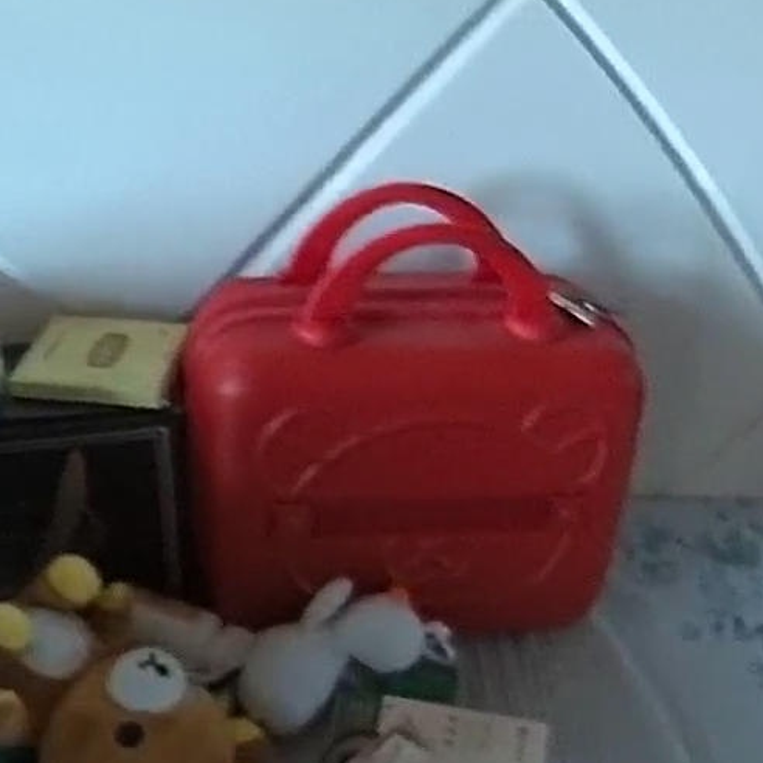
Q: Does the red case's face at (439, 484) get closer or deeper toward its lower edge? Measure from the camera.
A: Deeper.
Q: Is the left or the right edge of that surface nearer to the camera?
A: Left.
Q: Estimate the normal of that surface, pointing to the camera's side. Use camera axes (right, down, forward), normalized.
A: x=0.19, y=0.45, z=-0.88
